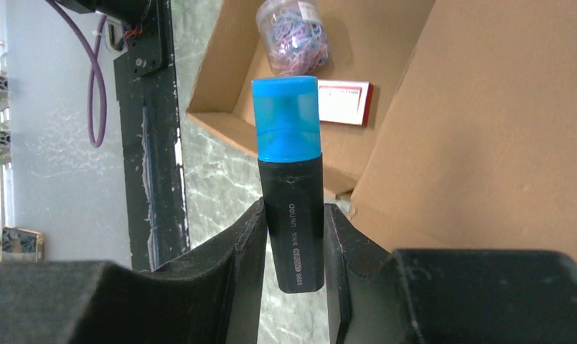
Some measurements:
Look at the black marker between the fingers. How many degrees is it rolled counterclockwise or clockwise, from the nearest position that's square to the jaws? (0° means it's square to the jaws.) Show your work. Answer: Ends: upper (284, 77); lower (299, 292)
Axis, lower to upper (right, down, forward): [-0.07, -0.92, -0.38]
Fingers: [0.05, -0.77, 0.64]
Result: 3° counterclockwise
